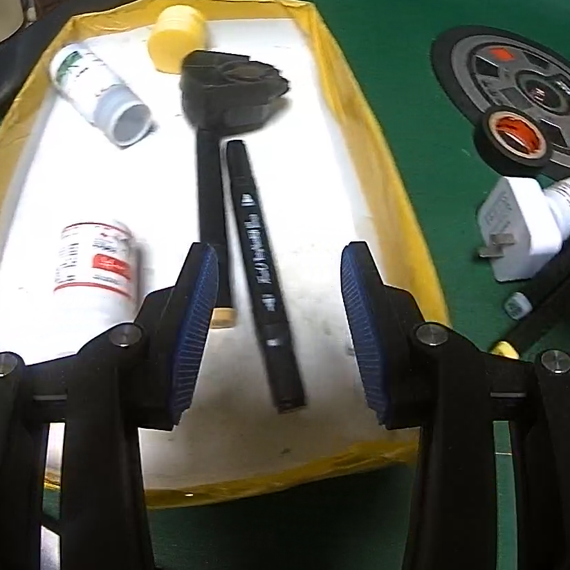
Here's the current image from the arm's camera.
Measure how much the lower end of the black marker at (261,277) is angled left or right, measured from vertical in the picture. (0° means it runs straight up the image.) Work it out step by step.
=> Ends: lower (290,411); upper (236,140)
Result: 11° right
